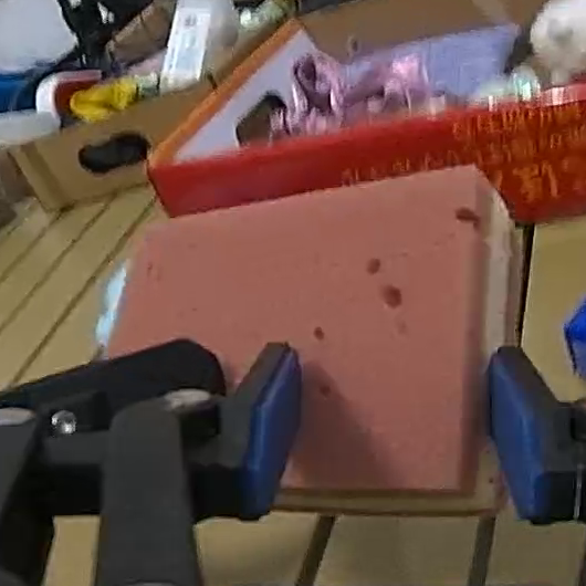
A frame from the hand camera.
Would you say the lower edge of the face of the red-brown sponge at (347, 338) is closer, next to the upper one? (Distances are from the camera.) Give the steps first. Normal (right, down, forward): (-0.49, -0.44, -0.75)
Result: yes
